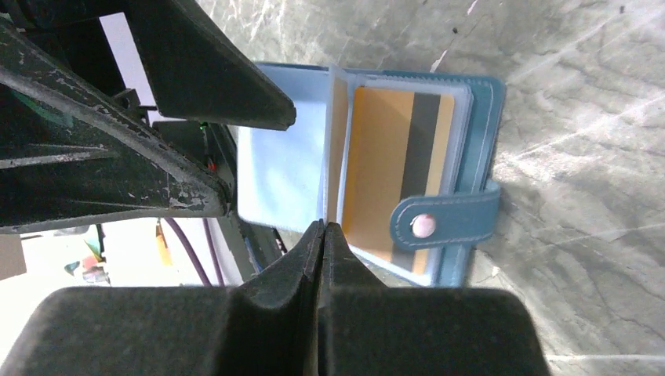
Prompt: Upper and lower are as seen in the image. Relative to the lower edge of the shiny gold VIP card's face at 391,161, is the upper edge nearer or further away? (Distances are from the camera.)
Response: nearer

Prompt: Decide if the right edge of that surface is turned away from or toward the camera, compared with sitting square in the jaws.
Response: toward the camera

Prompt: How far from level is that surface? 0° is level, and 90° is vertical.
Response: 15 degrees

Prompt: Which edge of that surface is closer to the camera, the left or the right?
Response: the right edge

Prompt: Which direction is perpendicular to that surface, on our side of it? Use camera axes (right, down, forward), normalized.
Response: x=-0.63, y=0.20, z=-0.75

